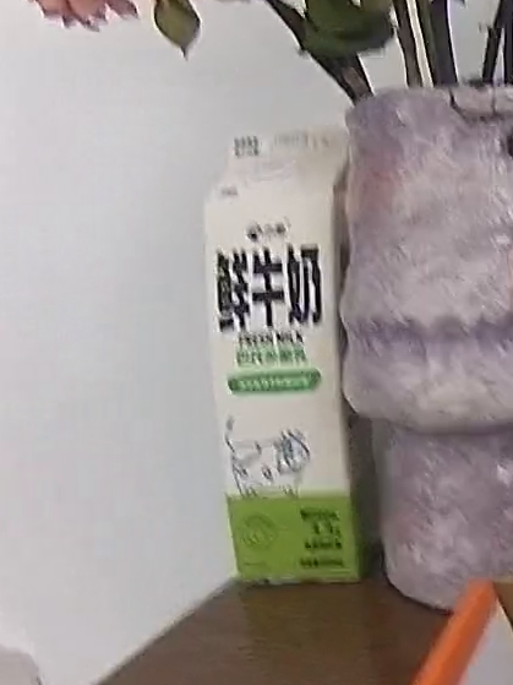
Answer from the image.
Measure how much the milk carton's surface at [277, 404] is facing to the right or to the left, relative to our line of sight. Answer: Left by 19 deg
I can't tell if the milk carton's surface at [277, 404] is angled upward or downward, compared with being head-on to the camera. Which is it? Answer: Down
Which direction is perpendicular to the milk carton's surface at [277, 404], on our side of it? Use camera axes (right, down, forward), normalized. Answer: [-0.34, 0.13, -0.93]
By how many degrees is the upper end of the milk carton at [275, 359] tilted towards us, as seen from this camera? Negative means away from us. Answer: 7
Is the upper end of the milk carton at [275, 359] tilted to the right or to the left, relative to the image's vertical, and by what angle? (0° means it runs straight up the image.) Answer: Left by 4 deg
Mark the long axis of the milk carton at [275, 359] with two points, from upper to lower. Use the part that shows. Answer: [271, 129] and [299, 588]
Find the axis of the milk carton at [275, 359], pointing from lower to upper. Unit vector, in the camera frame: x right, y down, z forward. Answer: [-0.08, -0.99, -0.10]
